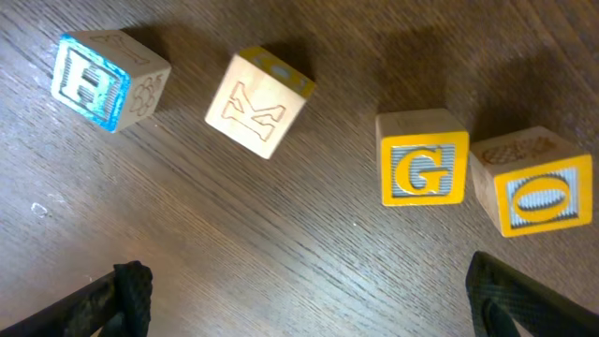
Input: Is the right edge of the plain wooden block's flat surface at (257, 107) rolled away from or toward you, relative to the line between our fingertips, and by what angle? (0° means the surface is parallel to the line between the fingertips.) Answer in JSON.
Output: {"direction": "toward", "degrees": 9}
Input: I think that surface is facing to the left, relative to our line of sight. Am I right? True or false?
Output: true
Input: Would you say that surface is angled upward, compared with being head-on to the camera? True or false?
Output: false
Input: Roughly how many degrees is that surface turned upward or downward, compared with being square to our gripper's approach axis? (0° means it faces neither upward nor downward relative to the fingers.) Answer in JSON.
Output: {"direction": "down", "degrees": 1}
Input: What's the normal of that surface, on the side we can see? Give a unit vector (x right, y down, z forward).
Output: (-0.16, 0.44, -0.88)
